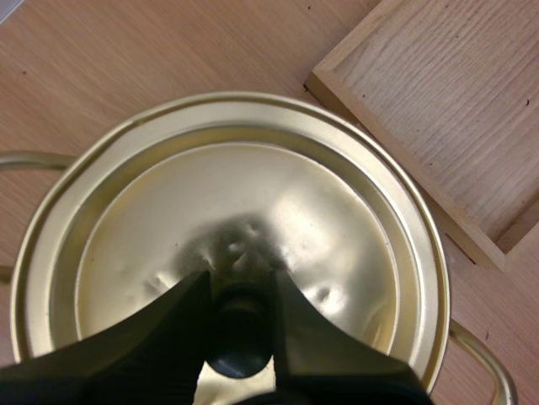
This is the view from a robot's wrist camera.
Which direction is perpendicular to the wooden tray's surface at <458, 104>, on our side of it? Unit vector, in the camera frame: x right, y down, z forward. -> x=0.05, y=0.06, z=-1.00
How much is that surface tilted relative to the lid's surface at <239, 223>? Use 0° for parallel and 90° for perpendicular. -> 2 deg
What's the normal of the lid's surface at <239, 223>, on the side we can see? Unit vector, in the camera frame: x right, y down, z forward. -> x=0.04, y=0.09, z=-1.00
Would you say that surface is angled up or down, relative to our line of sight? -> down
